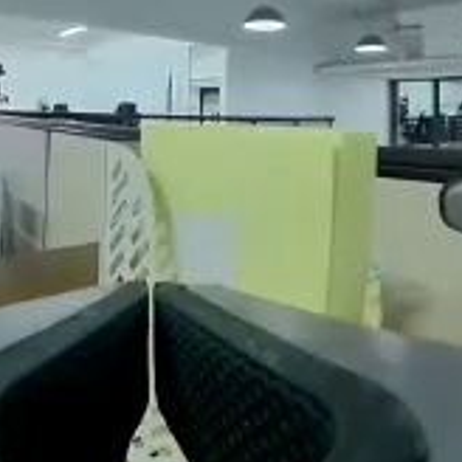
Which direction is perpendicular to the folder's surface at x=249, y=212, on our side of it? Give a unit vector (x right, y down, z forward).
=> [-0.75, 0.13, -0.65]
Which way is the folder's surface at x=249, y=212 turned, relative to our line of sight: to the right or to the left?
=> Left
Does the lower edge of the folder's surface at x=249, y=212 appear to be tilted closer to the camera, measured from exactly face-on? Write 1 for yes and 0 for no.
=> 0
